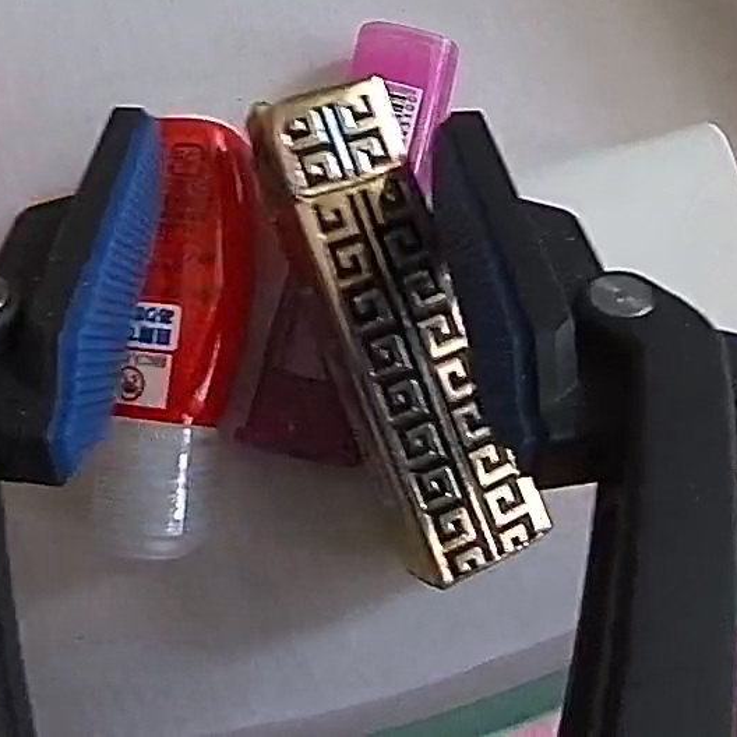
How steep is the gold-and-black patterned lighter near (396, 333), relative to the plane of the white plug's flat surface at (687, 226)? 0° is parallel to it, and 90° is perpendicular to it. 15°
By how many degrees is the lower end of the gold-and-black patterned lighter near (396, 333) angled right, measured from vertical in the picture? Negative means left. 21
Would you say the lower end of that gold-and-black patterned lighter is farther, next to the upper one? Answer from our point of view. yes
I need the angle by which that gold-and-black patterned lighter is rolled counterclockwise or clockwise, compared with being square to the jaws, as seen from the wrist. 24° counterclockwise
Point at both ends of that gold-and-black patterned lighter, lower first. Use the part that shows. (488, 573) and (305, 88)
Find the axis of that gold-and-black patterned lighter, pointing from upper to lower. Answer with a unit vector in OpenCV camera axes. x=0.34, y=0.93, z=0.17
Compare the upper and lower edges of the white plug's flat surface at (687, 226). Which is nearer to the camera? the lower edge
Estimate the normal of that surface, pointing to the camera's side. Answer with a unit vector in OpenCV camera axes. x=-0.04, y=-0.08, z=-1.00
